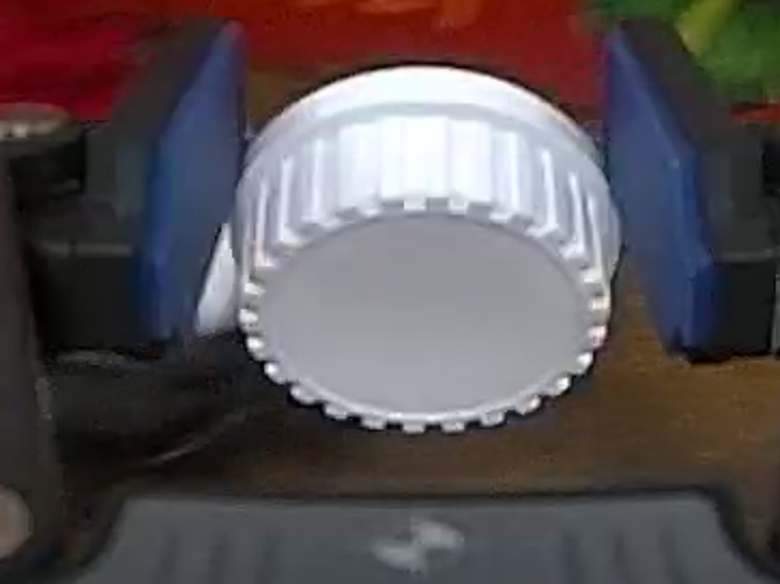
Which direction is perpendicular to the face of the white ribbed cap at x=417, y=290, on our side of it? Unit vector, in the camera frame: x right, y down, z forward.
[-0.03, 0.62, -0.78]
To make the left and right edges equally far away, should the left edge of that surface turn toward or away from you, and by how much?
turn it toward me by 1°
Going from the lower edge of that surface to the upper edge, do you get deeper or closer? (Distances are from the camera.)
closer
